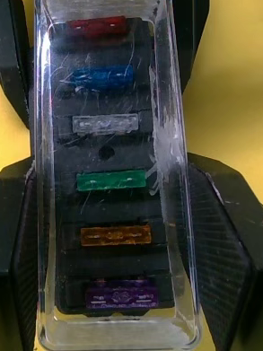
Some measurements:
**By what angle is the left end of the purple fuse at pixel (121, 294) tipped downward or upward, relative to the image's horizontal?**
1 degree upward

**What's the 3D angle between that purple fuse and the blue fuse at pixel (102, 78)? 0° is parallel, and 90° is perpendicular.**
3 degrees

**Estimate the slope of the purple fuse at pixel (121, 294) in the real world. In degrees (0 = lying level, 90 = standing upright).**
3 degrees

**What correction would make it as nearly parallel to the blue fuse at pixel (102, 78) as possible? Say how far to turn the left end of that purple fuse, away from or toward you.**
turn it 1 degree toward me

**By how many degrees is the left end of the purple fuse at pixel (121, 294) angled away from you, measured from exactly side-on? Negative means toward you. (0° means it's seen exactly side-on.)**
-3

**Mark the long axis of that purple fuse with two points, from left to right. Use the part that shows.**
(85, 294) and (157, 295)

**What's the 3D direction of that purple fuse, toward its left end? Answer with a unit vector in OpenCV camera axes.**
(-1.00, 0.01, -0.09)

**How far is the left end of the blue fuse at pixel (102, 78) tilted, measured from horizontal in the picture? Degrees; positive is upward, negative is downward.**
-3

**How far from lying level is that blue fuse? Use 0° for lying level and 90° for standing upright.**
1 degree

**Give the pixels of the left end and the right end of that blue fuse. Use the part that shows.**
(71, 79) and (133, 76)

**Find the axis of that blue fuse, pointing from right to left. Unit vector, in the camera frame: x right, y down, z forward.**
(-0.99, 0.05, -0.13)

